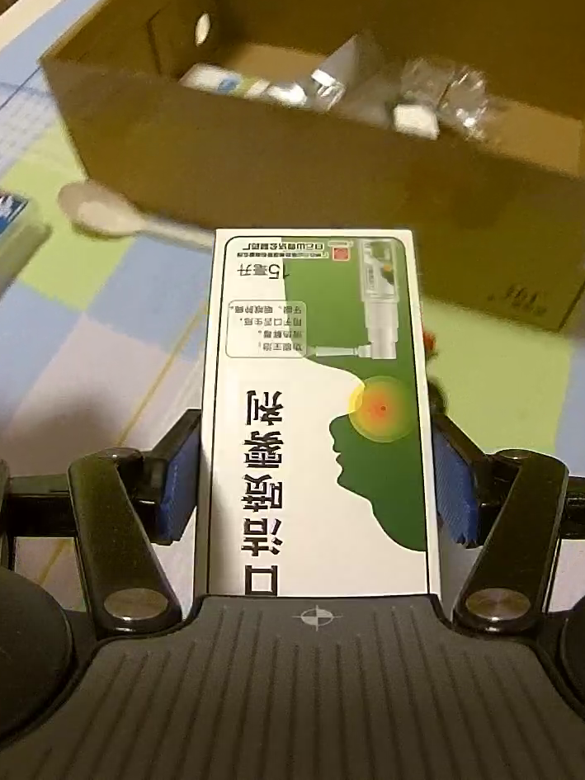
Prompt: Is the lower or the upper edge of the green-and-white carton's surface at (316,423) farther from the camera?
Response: Upper.

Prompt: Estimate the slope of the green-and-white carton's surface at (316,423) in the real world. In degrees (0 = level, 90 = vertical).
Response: 2 degrees.

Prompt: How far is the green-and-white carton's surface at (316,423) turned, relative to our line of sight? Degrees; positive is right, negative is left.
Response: 0

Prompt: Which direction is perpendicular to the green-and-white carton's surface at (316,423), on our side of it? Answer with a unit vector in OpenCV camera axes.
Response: [-0.03, -0.39, -0.92]

